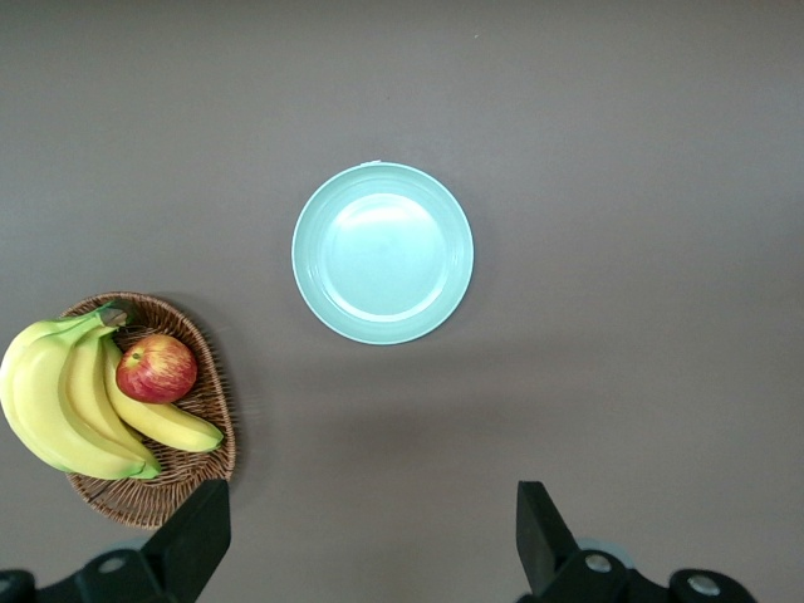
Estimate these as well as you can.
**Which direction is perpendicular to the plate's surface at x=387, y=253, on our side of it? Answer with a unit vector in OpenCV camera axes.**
x=-0.03, y=0.08, z=-1.00

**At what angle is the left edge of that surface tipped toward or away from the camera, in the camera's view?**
Away by 3°

